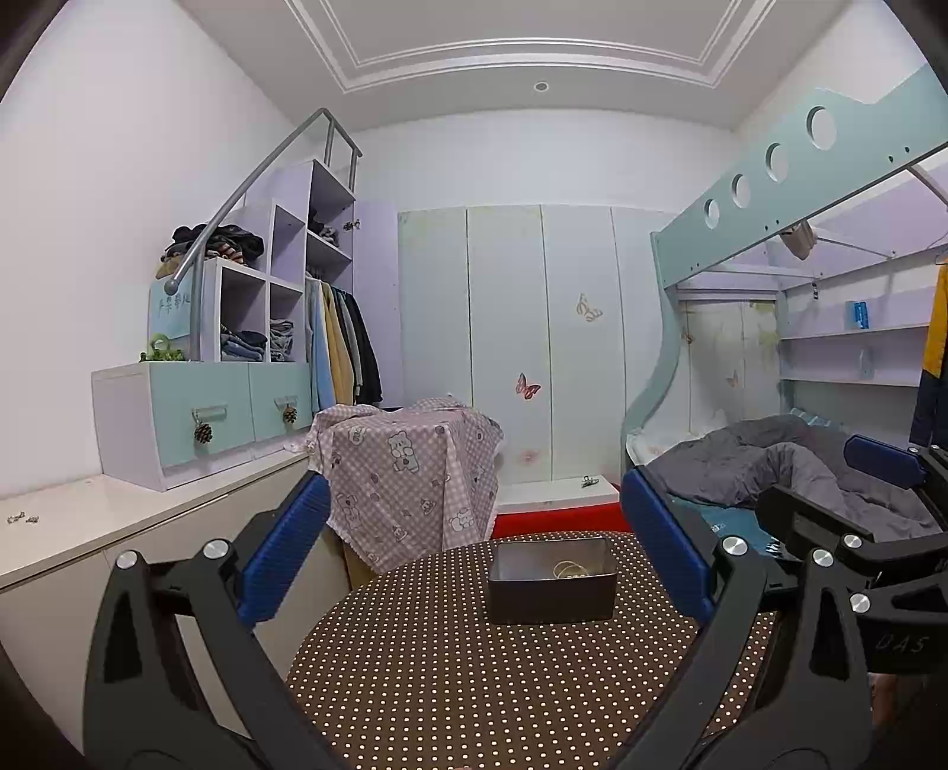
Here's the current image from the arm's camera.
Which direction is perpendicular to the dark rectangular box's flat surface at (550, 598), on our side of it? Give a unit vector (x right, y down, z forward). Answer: (-0.21, 0.07, -0.97)
